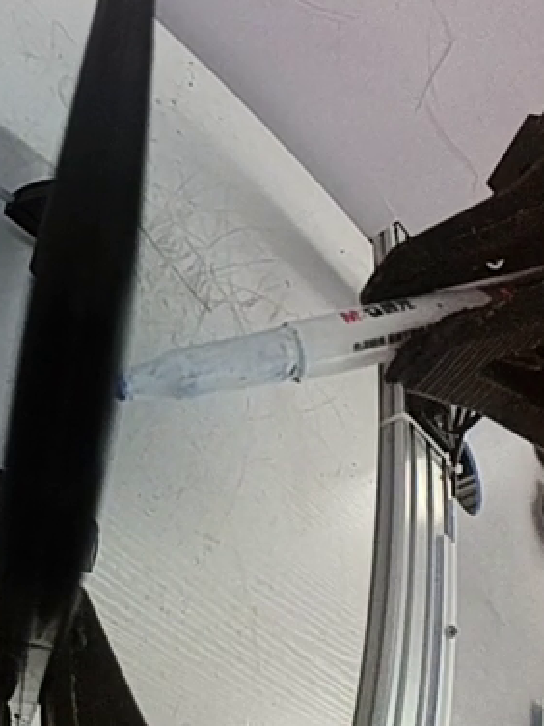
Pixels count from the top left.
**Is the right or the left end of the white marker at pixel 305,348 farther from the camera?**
Right.

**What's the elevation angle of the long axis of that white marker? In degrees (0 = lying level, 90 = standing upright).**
37°.

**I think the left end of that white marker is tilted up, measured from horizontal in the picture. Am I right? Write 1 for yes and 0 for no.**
0

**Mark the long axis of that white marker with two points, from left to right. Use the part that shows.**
118,392 and 491,297

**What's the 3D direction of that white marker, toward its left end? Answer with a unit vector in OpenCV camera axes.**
[-0.91, 0.22, -0.36]

